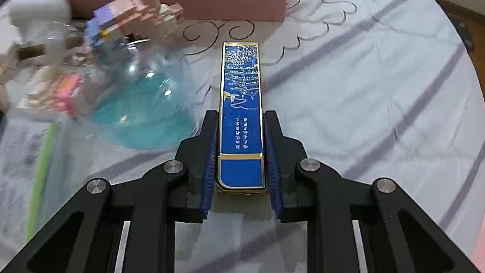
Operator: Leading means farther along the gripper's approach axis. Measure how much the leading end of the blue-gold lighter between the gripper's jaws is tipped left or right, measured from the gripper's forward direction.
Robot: 1 degree right
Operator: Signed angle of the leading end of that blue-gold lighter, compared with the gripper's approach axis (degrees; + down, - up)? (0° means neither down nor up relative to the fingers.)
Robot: -32
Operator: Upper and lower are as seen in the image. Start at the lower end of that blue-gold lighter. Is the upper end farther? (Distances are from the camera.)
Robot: yes
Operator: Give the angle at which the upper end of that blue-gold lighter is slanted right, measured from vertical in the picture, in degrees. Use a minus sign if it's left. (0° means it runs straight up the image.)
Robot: 1
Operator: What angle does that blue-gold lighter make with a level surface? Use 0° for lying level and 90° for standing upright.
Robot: 3 degrees
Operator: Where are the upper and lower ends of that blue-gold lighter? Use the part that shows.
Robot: (241, 42) and (239, 192)
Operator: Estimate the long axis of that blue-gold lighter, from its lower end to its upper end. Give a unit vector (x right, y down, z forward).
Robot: [0.01, -0.91, 0.42]
